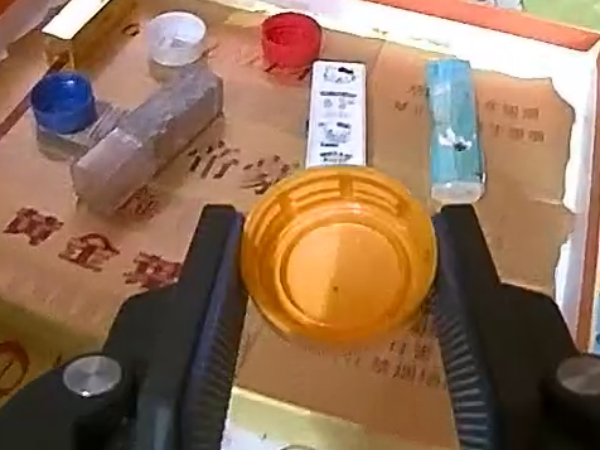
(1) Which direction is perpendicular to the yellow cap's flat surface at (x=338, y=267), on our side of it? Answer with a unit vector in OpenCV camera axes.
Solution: x=-0.04, y=-0.33, z=-0.94
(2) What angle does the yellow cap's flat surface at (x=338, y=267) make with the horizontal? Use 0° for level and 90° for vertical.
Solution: 18 degrees.
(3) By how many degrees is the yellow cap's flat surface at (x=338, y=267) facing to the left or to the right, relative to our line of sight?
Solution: 0 degrees.
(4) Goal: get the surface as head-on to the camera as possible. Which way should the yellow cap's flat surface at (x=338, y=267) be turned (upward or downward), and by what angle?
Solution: Turn it downward by 16 degrees.
